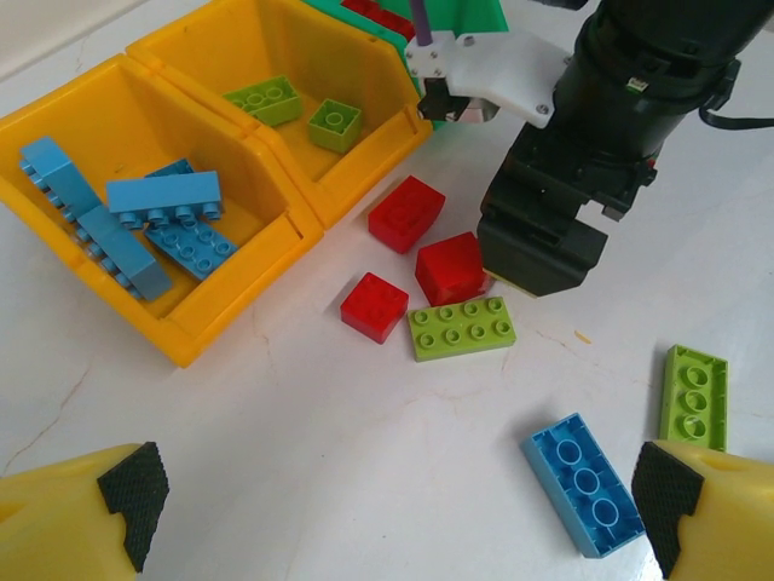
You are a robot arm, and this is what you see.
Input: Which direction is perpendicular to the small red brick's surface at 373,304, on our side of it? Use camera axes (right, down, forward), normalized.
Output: (0.04, -0.47, -0.88)
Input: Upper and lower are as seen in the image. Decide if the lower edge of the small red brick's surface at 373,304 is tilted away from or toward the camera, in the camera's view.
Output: Toward
